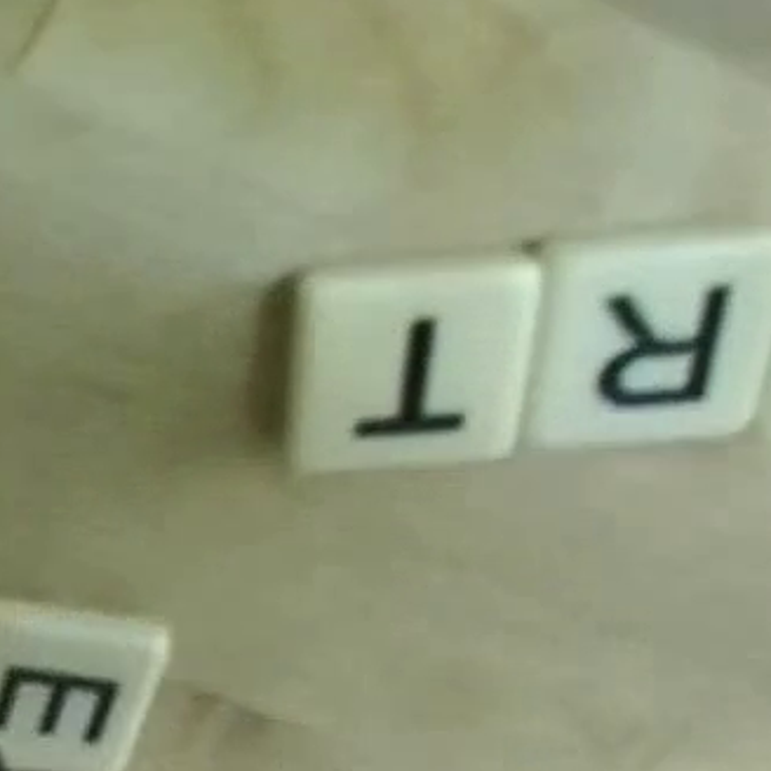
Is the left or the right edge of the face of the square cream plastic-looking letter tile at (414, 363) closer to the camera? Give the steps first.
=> Normal (right, down, forward): (0.23, 0.48, -0.84)
Result: Left.
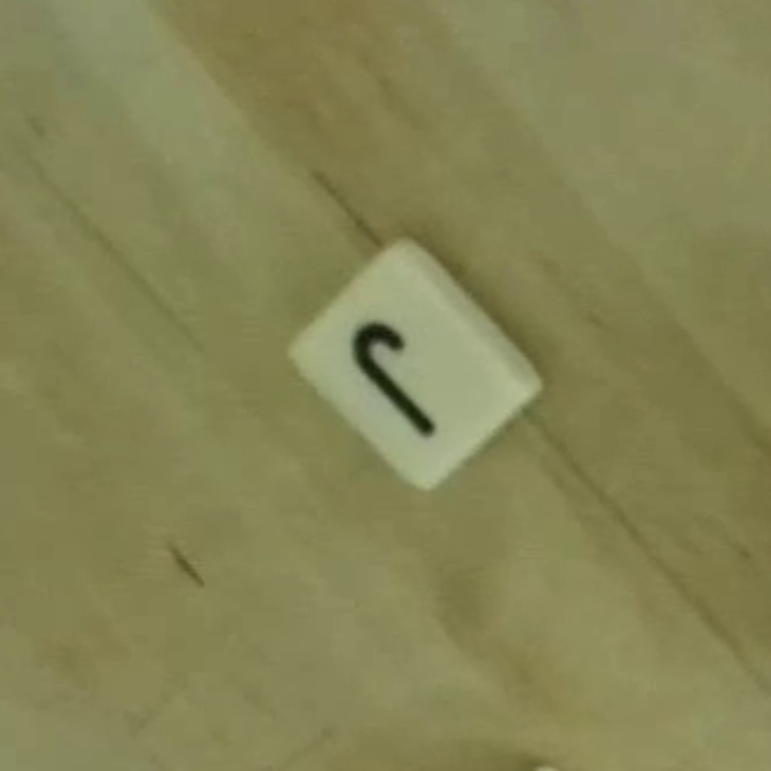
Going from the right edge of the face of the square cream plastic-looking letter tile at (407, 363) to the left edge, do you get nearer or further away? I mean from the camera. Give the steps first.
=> Normal (right, down, forward): (-0.52, 0.31, -0.80)
Result: Further away.
